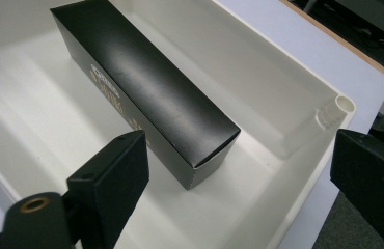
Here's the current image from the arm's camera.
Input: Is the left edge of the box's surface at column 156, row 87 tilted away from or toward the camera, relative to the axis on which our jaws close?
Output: toward
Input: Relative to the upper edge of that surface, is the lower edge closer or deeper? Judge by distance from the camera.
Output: closer
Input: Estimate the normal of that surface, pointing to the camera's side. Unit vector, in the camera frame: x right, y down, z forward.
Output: x=0.11, y=-0.49, z=-0.86
